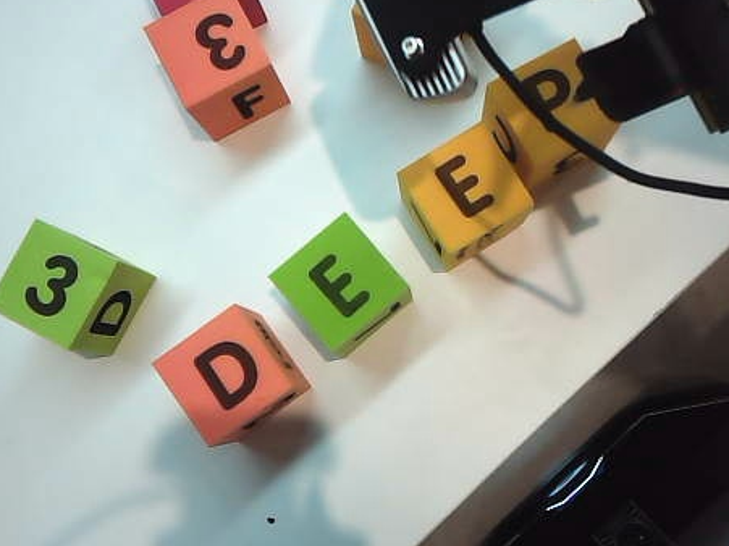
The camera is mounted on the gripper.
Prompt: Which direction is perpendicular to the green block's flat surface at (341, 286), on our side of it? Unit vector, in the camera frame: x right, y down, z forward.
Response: x=-0.11, y=-0.17, z=-0.98

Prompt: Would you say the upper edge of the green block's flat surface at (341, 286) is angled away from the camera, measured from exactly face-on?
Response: Yep

